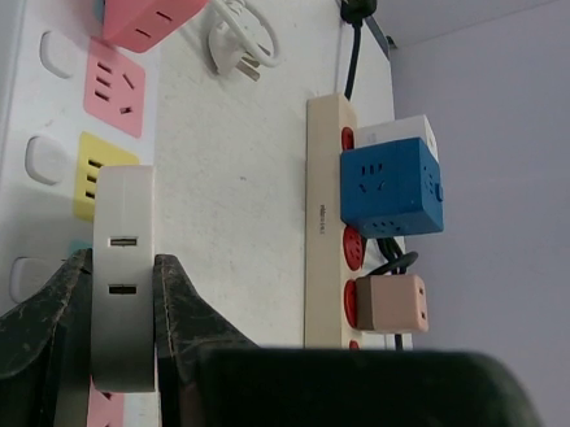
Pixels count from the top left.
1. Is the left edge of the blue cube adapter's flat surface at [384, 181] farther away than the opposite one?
Yes
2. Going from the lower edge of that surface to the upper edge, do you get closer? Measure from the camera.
No
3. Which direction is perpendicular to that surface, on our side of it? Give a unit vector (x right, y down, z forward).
x=-0.48, y=-0.30, z=-0.83
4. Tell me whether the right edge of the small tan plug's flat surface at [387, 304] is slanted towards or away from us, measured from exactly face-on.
Towards
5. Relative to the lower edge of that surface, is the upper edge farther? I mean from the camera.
Yes
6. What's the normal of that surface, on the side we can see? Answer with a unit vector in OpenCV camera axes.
x=-0.43, y=-0.28, z=-0.86
